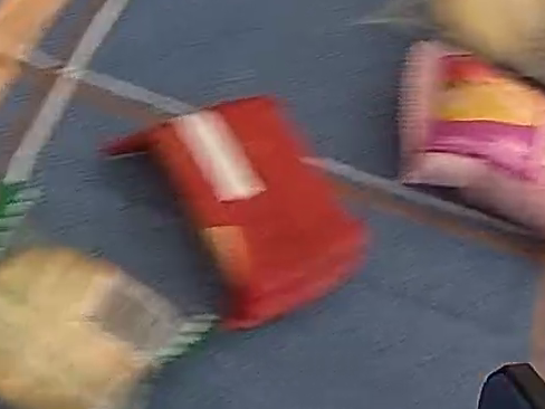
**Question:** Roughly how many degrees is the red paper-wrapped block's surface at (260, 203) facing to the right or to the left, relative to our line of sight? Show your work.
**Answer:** Normal (right, down, forward): x=0.17, y=-0.41, z=-0.90
Result: 10° right.

